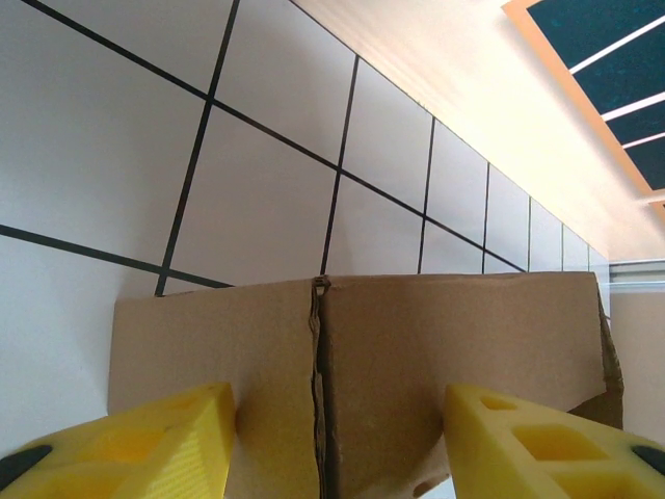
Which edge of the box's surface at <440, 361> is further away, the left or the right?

the right edge

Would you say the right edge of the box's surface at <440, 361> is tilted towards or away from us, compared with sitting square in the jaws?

away from us

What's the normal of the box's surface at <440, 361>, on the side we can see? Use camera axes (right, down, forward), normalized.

(0.64, -0.18, -0.75)

